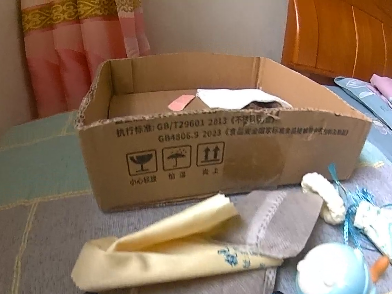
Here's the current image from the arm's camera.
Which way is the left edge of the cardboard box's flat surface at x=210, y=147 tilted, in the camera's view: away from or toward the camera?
Toward
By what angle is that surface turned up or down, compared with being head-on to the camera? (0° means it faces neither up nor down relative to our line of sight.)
Down by 33 degrees
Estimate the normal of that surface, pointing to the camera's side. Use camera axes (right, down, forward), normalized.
(0.26, 0.51, -0.82)
